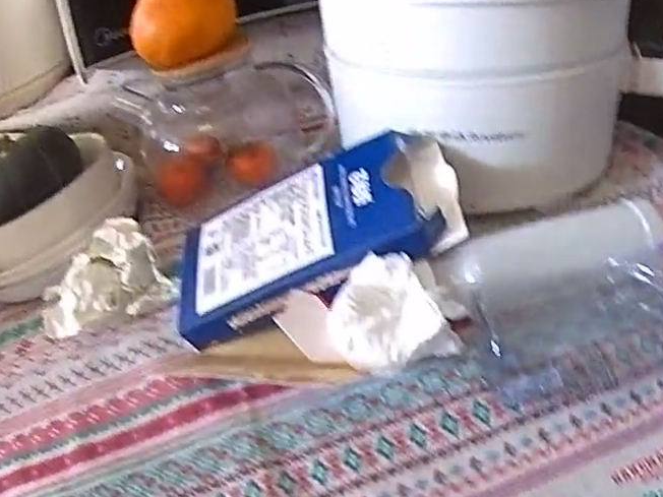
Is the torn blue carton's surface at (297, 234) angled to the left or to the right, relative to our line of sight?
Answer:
Left.
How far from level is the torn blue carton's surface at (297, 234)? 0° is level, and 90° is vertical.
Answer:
22 degrees.
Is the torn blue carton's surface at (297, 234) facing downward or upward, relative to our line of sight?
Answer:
Up.
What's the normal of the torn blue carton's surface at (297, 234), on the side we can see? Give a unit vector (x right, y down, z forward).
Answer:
(-0.44, -0.57, -0.69)
